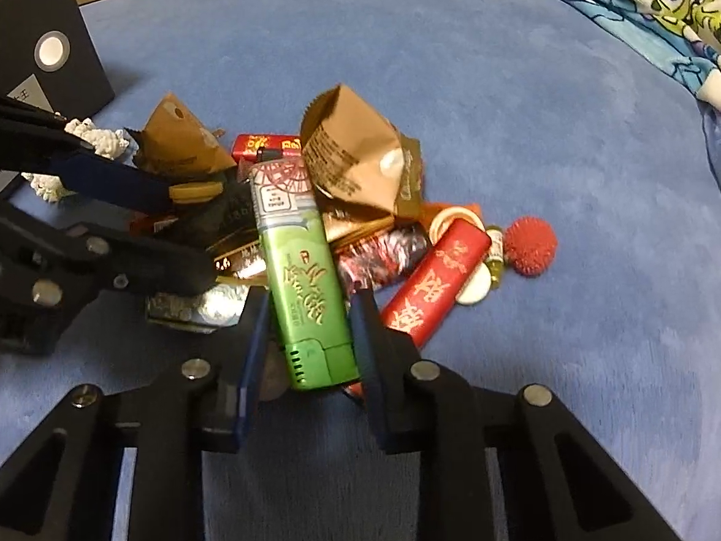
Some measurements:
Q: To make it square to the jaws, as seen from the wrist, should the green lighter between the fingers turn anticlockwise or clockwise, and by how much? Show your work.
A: Ends: upper 277,159; lower 325,387
Axis, lower to upper (right, down, forward): [-0.25, -0.94, 0.22]
Fingers: [-0.13, -0.44, 0.89]
Result: Turn it 16° clockwise.
